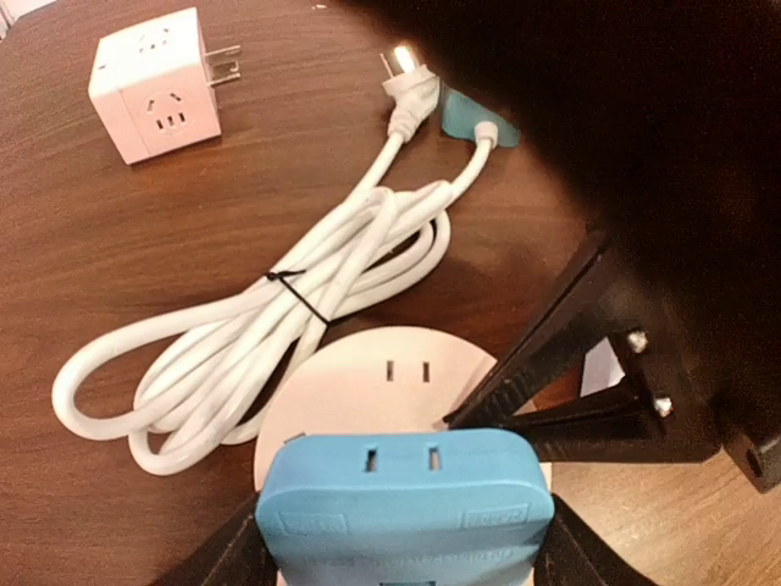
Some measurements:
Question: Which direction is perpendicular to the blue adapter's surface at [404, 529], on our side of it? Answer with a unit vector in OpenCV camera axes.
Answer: [0.00, 0.23, -0.97]

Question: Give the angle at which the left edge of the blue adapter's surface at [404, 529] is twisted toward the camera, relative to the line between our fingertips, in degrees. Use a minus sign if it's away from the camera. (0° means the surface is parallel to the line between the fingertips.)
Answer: 2

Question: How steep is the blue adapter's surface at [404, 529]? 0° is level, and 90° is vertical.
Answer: 37 degrees

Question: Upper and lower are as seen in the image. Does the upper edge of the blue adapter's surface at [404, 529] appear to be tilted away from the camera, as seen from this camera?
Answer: No

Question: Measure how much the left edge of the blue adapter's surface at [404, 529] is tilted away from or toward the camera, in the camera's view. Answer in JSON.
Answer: {"direction": "toward", "degrees": 3}

